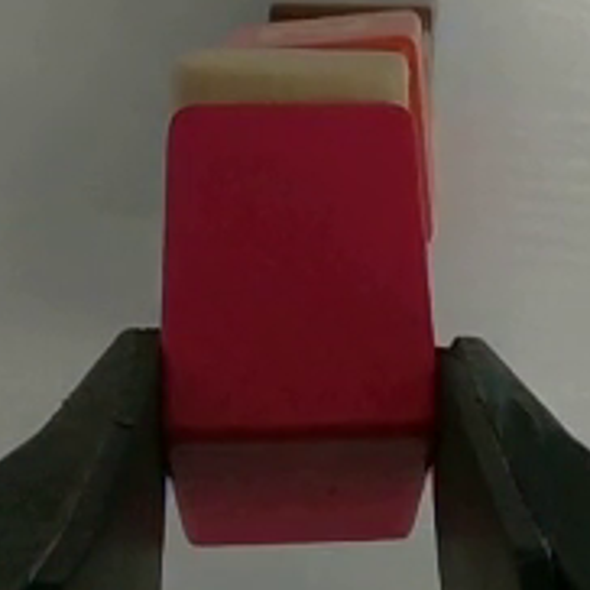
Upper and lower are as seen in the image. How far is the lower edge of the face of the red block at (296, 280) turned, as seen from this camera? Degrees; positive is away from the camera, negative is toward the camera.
-24
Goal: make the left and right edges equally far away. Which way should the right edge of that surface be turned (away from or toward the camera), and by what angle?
turn it 2° away from the camera
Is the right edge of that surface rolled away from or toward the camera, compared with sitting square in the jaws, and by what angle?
1° toward
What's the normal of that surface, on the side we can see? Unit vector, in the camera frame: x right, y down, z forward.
x=-0.04, y=-0.40, z=-0.92
